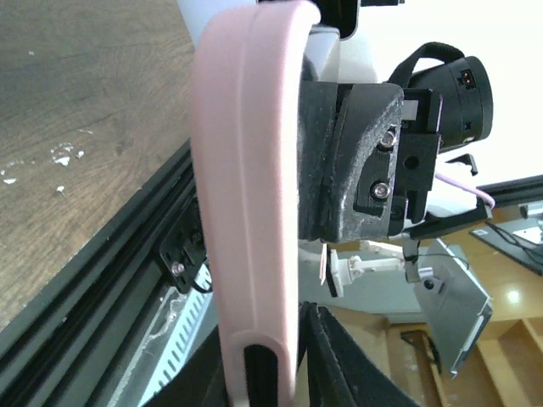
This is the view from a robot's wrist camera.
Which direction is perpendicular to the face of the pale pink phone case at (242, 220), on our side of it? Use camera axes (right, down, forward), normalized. (-0.20, 0.29, -0.94)
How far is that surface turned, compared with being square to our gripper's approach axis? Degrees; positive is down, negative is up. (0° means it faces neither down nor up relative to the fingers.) -8
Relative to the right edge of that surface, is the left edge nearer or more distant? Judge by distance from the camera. More distant.
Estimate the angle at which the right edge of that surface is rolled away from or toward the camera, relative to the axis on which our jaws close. 11° toward the camera.
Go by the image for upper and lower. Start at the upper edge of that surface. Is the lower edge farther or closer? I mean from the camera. Farther.
